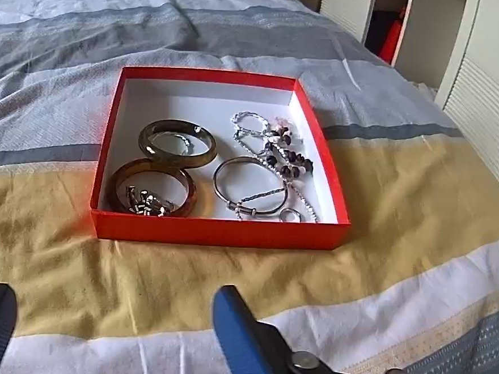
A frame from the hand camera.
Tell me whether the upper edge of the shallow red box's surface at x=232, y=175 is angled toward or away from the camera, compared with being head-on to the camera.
away from the camera
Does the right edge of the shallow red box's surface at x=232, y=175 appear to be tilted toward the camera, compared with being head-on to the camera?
no
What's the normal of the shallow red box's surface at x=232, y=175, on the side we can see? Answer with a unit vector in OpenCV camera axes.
x=0.23, y=-0.65, z=-0.72
